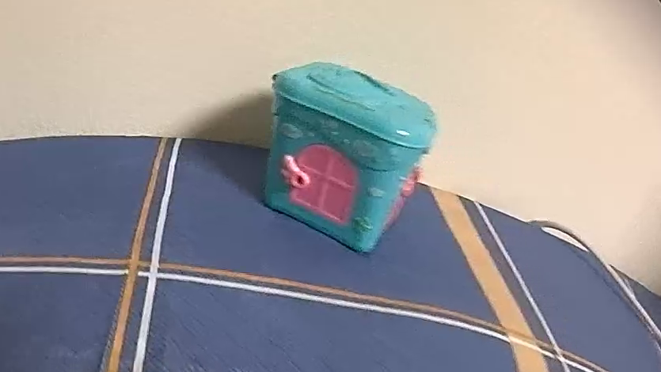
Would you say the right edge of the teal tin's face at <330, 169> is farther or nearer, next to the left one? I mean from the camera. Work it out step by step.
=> Normal (right, down, forward): [-0.38, 0.41, -0.83]
Result: Nearer
